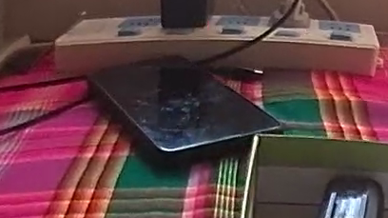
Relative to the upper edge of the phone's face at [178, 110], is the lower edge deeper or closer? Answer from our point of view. Closer.
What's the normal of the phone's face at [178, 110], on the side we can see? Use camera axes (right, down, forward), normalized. (-0.02, -0.92, -0.38)
